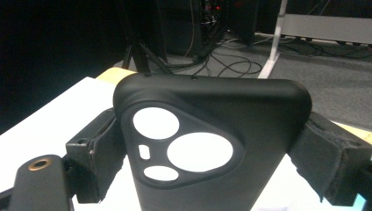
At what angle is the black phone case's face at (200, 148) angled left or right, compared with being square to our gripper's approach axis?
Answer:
1 degree left
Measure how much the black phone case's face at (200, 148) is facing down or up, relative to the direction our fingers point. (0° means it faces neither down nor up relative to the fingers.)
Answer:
13 degrees down
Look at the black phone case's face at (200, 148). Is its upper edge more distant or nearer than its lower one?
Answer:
Nearer
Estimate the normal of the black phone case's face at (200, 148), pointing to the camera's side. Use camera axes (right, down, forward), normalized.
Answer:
x=-0.01, y=0.52, z=-0.85
